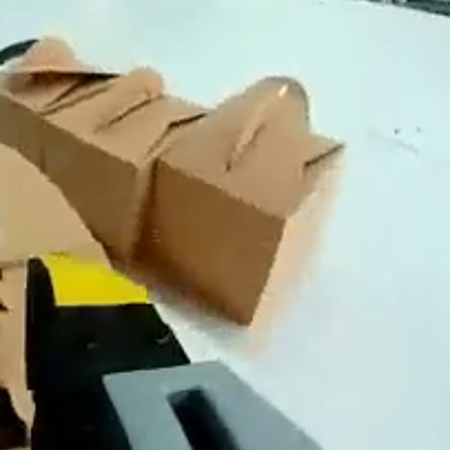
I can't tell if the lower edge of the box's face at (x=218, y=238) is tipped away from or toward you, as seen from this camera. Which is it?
away

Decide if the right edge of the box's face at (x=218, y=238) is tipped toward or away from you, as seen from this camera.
toward

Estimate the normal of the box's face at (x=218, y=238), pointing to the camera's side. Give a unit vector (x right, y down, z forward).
(-0.55, 0.47, -0.69)

